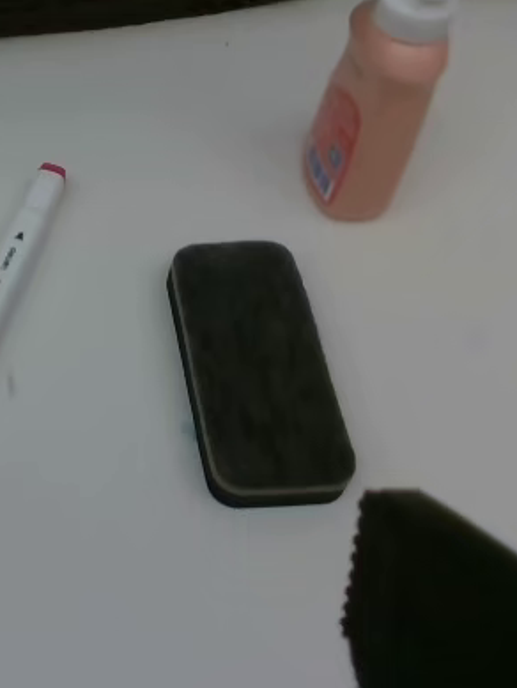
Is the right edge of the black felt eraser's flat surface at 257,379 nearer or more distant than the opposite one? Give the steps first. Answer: Normal (right, down, forward): [0.21, -0.54, -0.82]
Result: More distant
